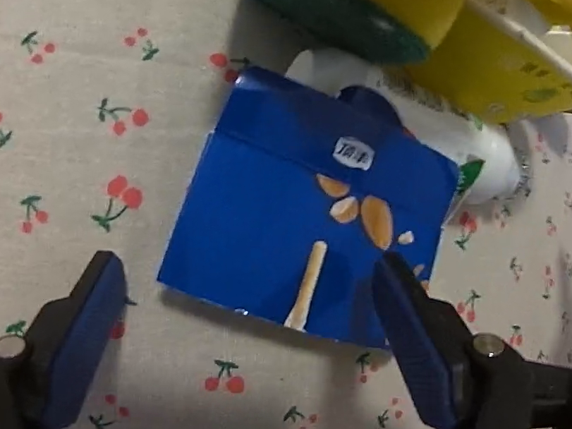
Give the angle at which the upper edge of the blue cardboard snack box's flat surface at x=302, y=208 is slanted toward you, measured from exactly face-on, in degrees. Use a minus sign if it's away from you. 2
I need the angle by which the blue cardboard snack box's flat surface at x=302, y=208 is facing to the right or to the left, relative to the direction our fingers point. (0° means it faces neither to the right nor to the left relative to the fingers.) right by 13 degrees
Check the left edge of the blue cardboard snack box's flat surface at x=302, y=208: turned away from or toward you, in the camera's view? toward
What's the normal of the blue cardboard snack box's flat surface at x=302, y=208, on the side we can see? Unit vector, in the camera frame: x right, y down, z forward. [0.31, 0.04, -0.95]
